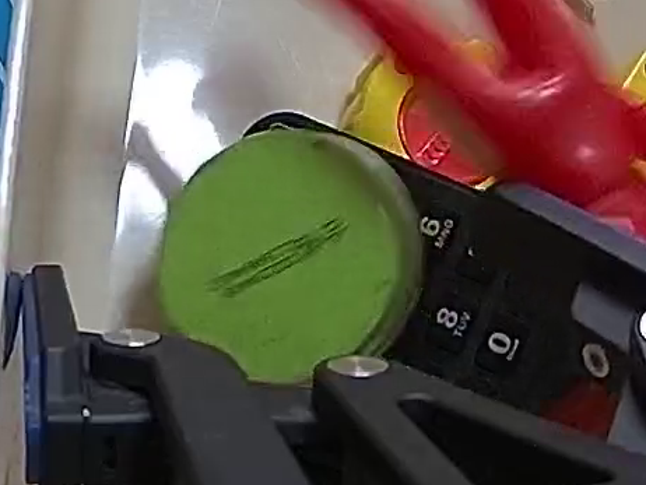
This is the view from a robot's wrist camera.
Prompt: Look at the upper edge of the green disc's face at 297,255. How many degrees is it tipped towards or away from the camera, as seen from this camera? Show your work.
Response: Normal (right, down, forward): x=-0.34, y=-0.08, z=-0.94
Result: 5 degrees away from the camera

